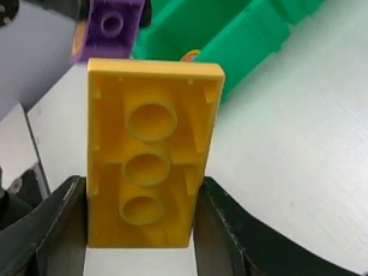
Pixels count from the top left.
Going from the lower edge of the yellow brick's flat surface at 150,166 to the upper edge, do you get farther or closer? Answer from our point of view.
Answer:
closer
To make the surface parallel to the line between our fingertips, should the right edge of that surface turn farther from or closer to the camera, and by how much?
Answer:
turn it closer to the camera by 3°
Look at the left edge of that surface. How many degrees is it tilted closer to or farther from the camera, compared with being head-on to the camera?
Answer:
closer to the camera by 5°
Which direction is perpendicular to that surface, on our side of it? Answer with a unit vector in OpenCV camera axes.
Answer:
(0.12, 0.57, -0.81)
